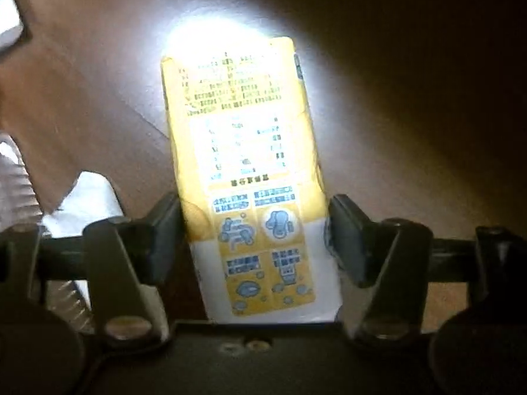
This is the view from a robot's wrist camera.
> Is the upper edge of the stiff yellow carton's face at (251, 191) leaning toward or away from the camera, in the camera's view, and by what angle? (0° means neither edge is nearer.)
toward the camera by 4 degrees
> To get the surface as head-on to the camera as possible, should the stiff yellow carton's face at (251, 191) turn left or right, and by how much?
turn it left by 3 degrees
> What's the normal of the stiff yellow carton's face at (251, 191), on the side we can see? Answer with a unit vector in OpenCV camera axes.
(0.07, 0.09, -0.99)
